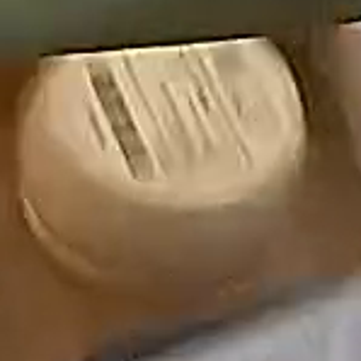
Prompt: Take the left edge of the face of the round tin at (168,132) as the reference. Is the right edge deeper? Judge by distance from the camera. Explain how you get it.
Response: Normal (right, down, forward): x=0.17, y=-0.50, z=-0.85
Result: yes

